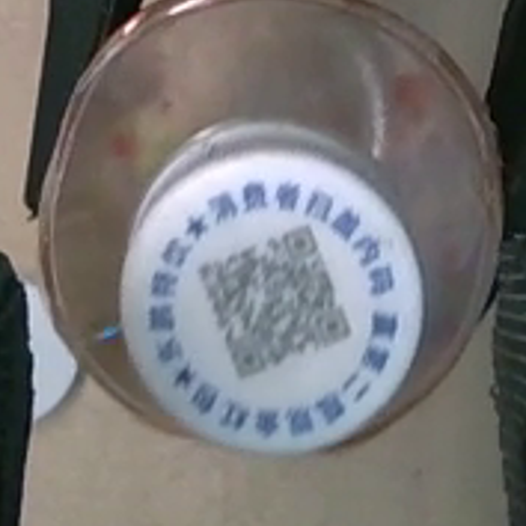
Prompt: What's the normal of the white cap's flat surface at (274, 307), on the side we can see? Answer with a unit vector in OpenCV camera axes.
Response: [-0.04, 0.32, -0.95]

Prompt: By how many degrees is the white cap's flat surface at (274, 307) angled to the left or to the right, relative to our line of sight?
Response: 2° to the left

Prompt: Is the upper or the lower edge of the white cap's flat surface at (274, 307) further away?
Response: The lower edge

